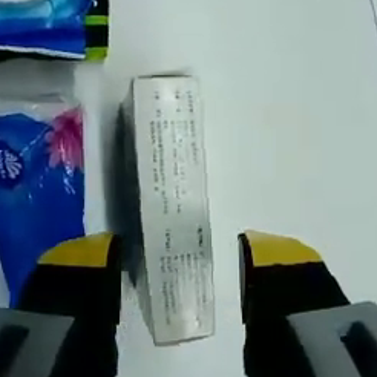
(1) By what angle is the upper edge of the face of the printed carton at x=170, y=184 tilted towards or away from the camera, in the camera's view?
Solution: 4 degrees towards
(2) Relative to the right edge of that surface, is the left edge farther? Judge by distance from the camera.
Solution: No
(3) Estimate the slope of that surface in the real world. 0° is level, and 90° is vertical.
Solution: 3 degrees
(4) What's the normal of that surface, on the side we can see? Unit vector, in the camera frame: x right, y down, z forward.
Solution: [0.27, 0.07, -0.96]
